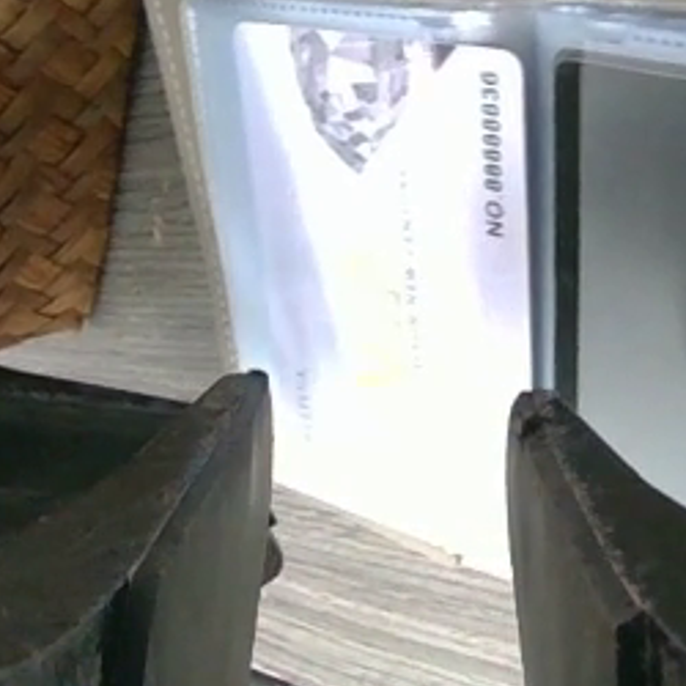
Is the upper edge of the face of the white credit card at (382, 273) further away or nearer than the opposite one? nearer
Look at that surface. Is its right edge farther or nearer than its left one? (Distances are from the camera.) nearer
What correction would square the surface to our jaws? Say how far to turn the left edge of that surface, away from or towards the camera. turn it 40° towards the camera
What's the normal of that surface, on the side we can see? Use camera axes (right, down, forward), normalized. (-0.67, 0.43, -0.61)
